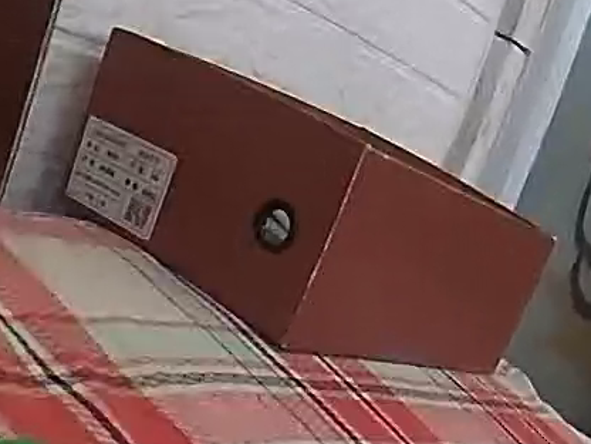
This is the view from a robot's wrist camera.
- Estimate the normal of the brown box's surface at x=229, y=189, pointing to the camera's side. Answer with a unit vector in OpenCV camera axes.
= [-0.53, -0.11, -0.84]
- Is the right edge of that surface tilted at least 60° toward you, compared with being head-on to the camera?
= No.
